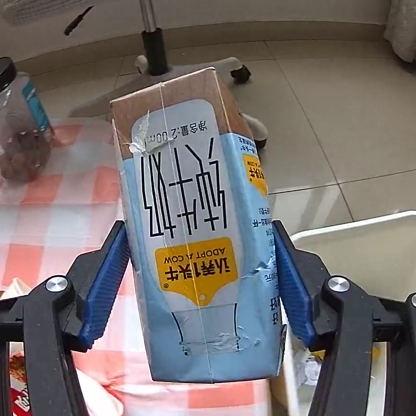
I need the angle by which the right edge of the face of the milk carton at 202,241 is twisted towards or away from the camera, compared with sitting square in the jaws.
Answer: towards by 13 degrees
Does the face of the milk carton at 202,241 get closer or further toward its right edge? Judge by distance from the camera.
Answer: closer
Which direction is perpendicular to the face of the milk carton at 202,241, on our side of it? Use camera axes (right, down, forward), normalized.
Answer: x=-0.20, y=-0.03, z=-0.98
